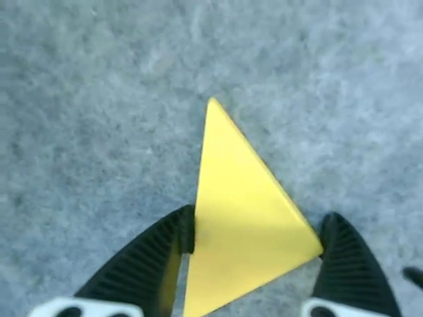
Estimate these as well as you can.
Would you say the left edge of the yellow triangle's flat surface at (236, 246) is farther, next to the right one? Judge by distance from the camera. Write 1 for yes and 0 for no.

1

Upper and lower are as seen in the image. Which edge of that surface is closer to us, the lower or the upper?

the upper edge

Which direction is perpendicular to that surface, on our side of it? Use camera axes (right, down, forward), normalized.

x=-0.20, y=0.27, z=-0.94

